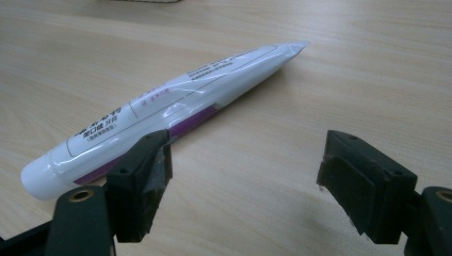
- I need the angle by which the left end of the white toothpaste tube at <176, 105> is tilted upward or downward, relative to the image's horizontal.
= 27 degrees down
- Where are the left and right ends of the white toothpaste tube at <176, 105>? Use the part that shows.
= <22, 184> and <305, 38>
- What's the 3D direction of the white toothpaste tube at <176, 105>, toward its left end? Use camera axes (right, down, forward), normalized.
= [-0.87, 0.47, -0.12]
